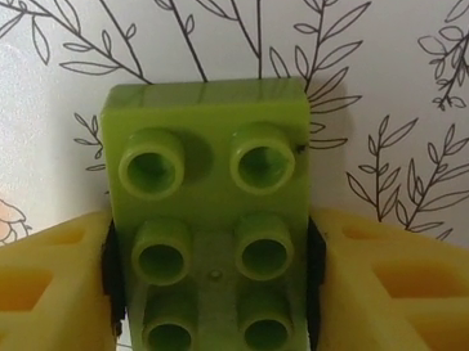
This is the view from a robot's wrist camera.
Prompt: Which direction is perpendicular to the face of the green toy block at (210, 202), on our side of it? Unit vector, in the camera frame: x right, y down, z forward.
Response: [0.05, 0.50, -0.87]

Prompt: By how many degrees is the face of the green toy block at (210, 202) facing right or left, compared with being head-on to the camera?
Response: 0°

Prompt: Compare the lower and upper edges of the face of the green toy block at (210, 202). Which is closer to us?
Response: upper

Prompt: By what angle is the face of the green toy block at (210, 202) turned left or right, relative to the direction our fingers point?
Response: 0°

